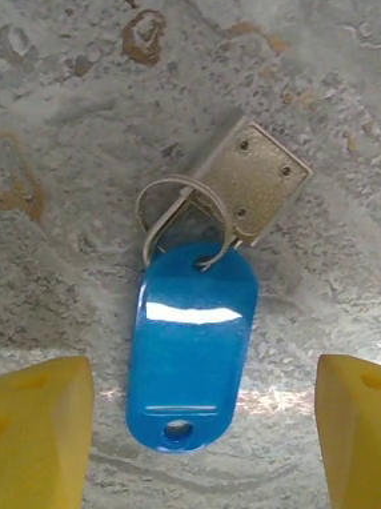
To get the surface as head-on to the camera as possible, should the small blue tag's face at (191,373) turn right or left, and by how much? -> Turn it 7 degrees left
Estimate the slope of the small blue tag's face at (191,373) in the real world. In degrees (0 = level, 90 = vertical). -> 3 degrees
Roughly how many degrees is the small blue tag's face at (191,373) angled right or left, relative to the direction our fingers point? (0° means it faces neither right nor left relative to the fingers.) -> 7 degrees right
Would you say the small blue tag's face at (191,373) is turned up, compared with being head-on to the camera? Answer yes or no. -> No
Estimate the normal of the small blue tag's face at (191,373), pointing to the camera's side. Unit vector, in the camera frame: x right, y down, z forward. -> x=0.09, y=0.45, z=-0.89
